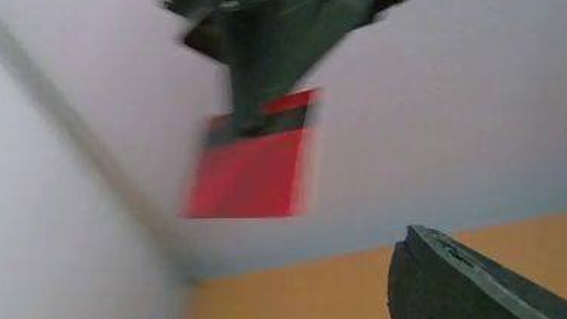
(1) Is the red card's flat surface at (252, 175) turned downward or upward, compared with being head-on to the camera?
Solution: upward
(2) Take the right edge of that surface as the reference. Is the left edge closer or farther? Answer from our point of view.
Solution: farther
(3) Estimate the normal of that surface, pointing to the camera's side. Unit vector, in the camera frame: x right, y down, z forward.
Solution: (-0.62, -0.38, -0.69)
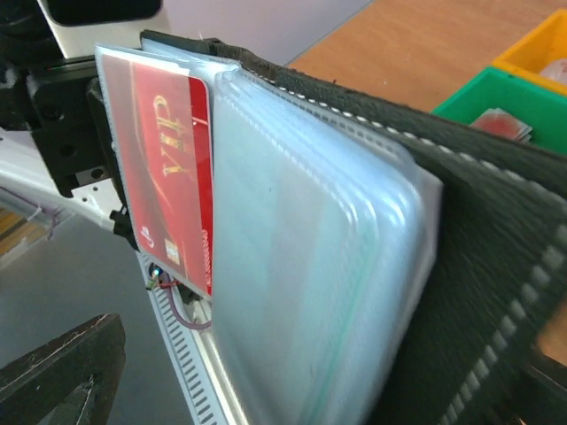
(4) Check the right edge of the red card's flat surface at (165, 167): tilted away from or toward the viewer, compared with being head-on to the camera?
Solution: toward the viewer
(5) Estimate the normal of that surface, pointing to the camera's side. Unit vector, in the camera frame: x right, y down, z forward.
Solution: (-0.61, 0.39, -0.69)
